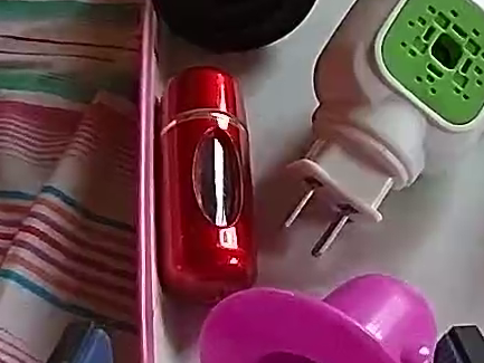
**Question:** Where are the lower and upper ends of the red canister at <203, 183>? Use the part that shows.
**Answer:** <208, 300> and <199, 66>

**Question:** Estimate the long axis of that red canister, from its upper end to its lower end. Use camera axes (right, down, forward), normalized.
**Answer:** [0.06, 0.84, -0.53]

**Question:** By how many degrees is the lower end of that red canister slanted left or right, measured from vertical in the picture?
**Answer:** Right by 2°

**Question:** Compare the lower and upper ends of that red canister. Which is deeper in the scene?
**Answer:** Upper

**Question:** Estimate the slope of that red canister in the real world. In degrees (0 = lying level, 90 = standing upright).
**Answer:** 5°

